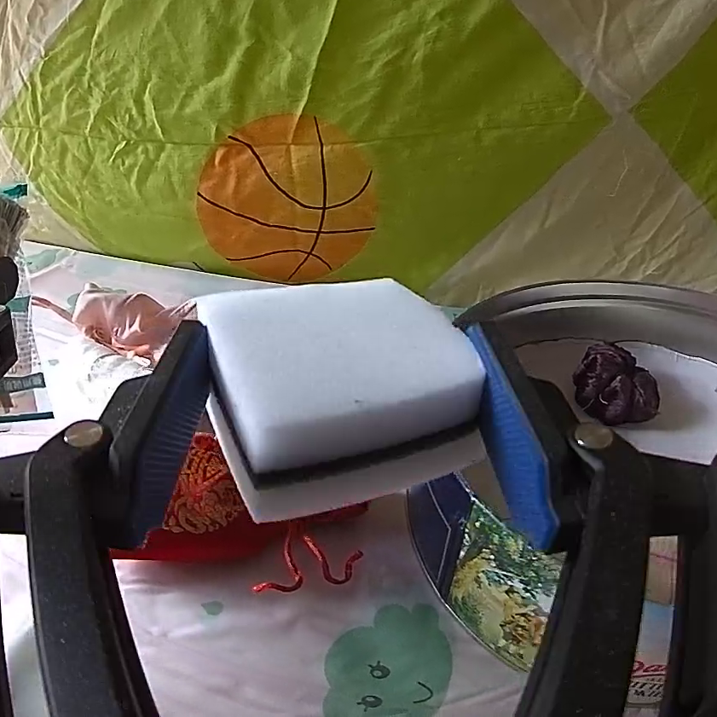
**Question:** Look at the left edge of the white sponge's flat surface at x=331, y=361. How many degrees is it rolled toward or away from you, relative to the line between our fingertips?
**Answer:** 3° toward me

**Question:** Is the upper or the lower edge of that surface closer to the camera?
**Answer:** the lower edge

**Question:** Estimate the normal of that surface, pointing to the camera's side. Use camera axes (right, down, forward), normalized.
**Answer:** [0.08, -0.76, -0.64]

